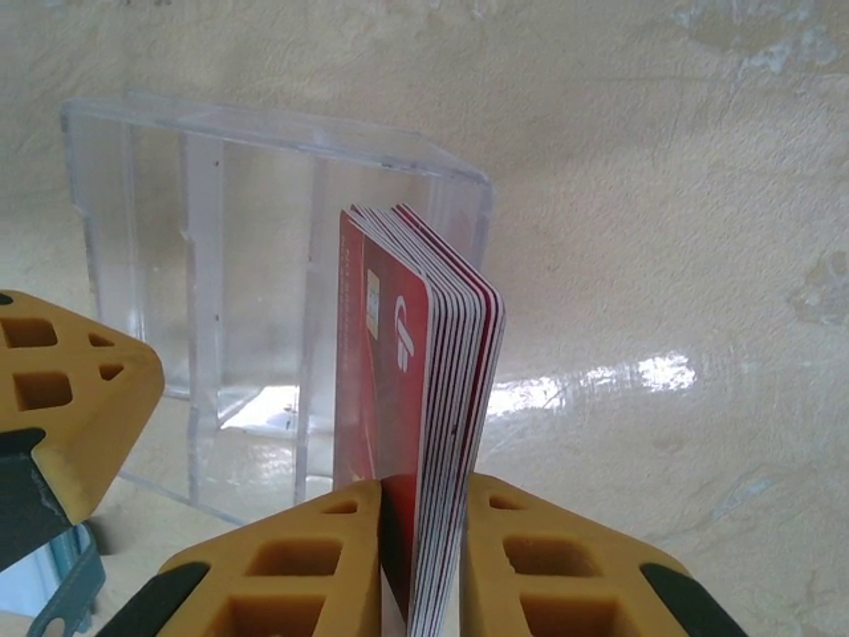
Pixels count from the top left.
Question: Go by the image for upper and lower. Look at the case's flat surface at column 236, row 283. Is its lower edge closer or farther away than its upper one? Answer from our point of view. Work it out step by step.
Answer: Normal (right, down, forward): x=-0.15, y=0.35, z=-0.92
Result: farther away

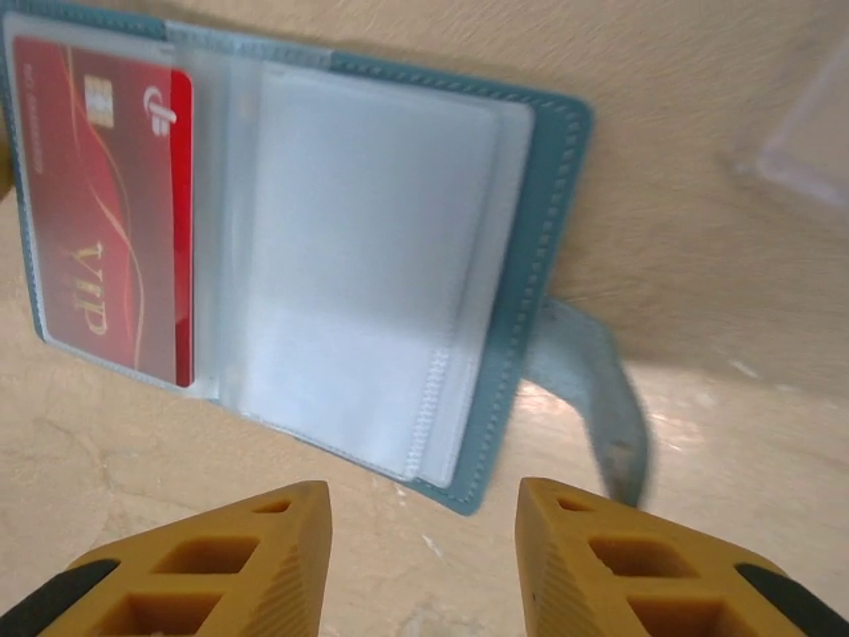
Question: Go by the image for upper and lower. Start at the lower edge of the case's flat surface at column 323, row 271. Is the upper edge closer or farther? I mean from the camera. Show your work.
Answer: Normal (right, down, forward): x=-0.26, y=0.28, z=-0.92
Result: closer

